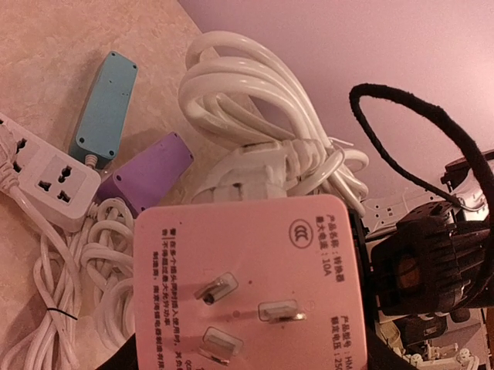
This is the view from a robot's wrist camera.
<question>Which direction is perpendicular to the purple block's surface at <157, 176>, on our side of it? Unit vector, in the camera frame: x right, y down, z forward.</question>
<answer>[0.80, -0.33, -0.50]</answer>
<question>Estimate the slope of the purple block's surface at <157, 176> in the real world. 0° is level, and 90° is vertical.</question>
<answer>3°</answer>
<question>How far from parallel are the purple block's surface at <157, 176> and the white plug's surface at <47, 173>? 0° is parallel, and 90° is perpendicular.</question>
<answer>7°</answer>
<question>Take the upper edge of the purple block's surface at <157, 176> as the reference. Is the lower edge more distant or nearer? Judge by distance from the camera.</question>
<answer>nearer</answer>
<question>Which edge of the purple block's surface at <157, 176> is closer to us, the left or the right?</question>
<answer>the left edge</answer>
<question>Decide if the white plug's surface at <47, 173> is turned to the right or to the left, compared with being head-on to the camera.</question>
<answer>to the right</answer>
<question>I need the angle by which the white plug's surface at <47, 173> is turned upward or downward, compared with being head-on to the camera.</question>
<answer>25° upward</answer>
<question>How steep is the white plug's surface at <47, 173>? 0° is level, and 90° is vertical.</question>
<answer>5°</answer>
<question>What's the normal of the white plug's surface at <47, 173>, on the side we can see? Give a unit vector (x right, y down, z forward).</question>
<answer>[0.72, -0.39, -0.58]</answer>
